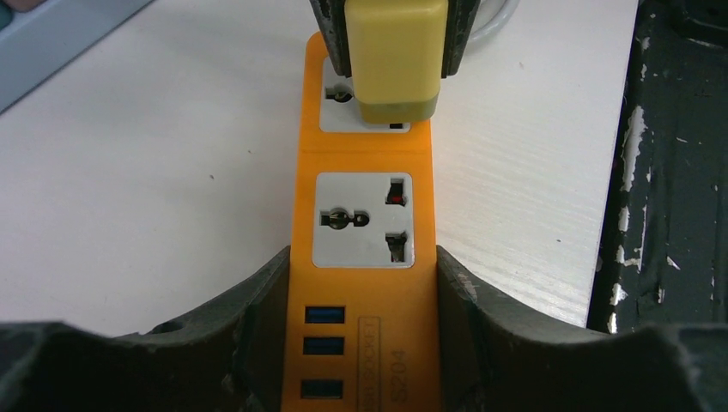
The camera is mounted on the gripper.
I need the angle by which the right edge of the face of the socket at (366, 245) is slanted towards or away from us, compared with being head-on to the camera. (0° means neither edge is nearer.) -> 1 deg towards us.
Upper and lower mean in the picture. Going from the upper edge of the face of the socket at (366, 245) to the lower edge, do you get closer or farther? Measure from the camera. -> Closer.
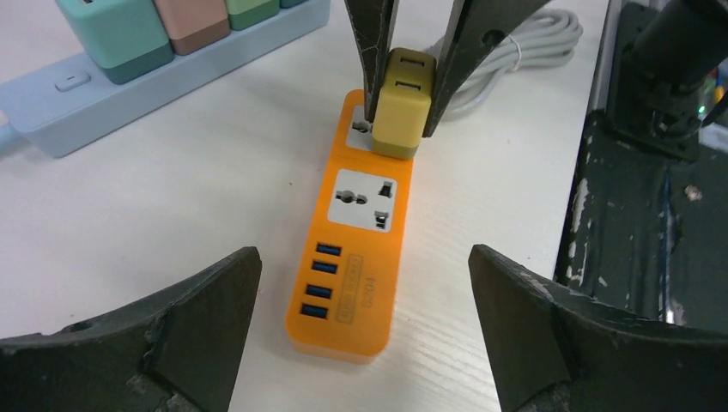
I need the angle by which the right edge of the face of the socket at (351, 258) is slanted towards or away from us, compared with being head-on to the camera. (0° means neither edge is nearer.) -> 5 deg away from us.
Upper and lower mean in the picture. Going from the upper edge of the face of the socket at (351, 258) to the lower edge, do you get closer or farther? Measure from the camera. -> Closer.
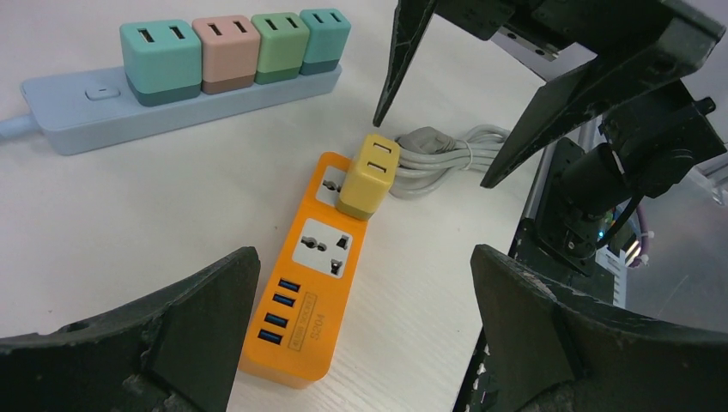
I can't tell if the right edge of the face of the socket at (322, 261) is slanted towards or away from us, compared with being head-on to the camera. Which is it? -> Away from us.
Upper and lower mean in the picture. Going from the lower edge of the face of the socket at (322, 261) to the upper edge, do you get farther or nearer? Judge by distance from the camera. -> Farther.
